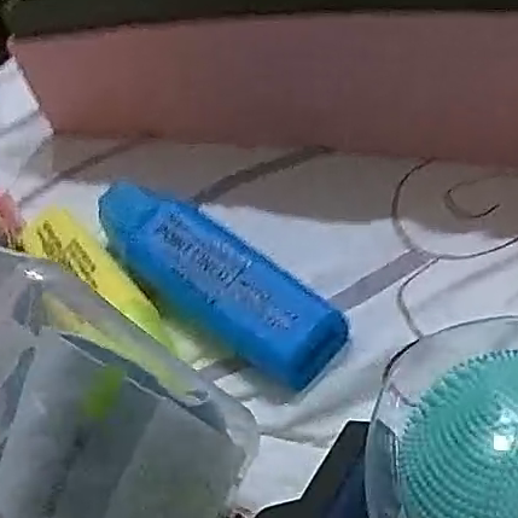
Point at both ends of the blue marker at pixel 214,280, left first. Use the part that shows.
105,191 and 329,366
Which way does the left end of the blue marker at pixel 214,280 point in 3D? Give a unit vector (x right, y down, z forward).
(-0.59, -0.39, 0.71)
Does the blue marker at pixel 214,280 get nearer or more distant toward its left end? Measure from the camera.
more distant
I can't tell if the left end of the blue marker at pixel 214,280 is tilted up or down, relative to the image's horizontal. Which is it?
up
